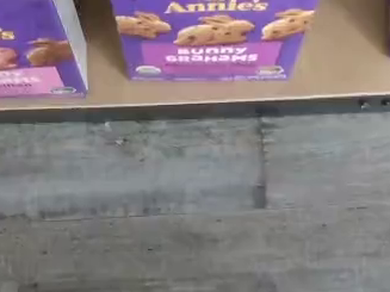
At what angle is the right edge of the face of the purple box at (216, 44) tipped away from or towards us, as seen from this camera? 2° away from us
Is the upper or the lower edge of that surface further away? the lower edge
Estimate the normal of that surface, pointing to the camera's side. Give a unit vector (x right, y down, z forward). x=0.00, y=0.97, z=-0.26
